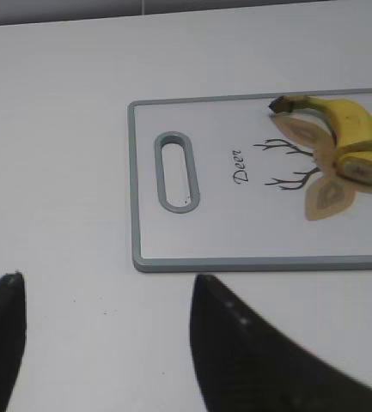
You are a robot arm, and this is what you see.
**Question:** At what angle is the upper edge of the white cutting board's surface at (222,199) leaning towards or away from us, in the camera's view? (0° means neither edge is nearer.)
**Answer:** Away from us by 38 degrees

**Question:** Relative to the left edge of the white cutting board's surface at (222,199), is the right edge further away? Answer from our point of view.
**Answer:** Yes

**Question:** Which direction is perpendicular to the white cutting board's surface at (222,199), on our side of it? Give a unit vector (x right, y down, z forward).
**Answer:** [0.07, -0.60, -0.79]

